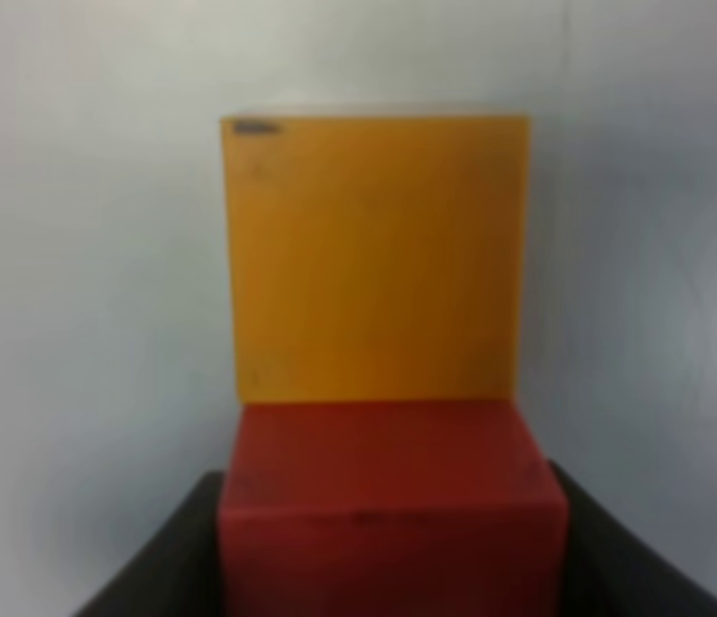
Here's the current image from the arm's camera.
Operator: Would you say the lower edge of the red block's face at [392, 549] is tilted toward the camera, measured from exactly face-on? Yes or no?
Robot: no
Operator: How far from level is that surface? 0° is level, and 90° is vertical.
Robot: 1°
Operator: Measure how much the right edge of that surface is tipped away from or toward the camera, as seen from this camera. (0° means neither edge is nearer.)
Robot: 6° away
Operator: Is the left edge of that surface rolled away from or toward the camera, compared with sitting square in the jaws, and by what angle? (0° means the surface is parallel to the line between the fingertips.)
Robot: 0°
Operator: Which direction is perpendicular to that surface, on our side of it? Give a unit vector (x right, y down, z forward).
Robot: (0.05, 0.28, -0.96)
